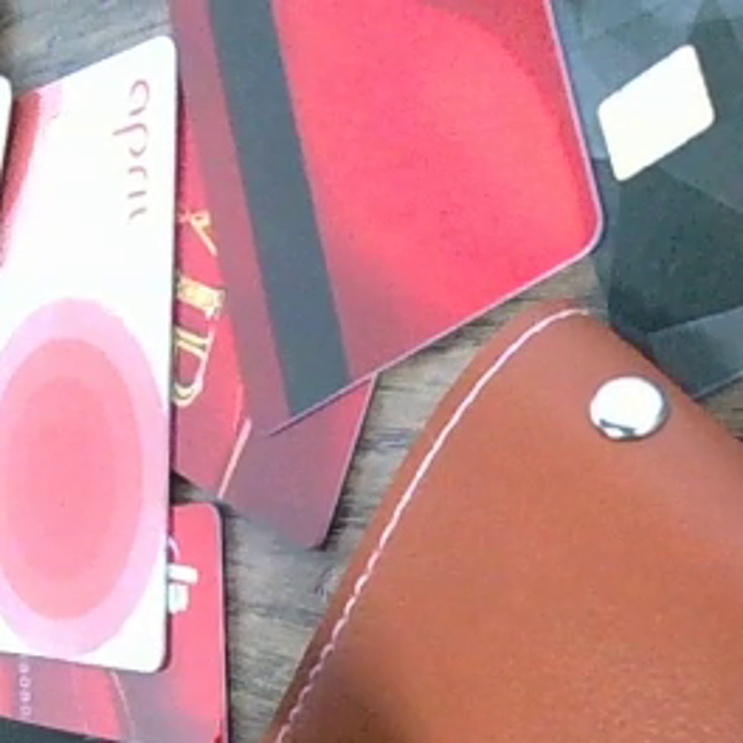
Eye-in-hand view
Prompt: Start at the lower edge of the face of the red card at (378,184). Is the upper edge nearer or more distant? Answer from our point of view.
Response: more distant

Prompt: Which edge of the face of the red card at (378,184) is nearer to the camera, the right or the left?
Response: right

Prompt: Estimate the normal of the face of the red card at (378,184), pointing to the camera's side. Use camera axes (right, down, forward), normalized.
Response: (-0.68, -0.15, -0.72)

